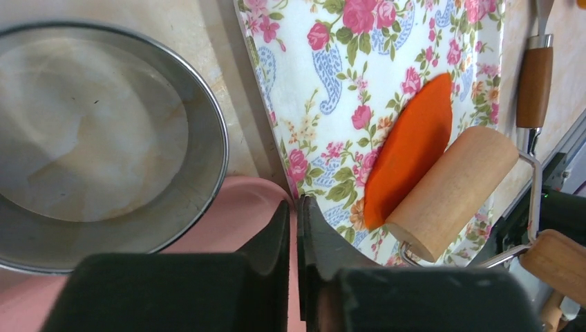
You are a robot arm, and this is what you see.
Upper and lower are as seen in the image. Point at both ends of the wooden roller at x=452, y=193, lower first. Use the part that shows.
x=408, y=248 and x=499, y=132
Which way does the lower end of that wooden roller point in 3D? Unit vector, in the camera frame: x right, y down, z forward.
x=-0.66, y=0.75, z=-0.08
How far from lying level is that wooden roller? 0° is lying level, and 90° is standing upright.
7 degrees.
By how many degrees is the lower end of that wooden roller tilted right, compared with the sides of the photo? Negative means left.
-38
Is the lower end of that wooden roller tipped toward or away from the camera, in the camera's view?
Toward.
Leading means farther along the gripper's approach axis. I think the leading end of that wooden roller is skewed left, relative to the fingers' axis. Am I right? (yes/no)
No.
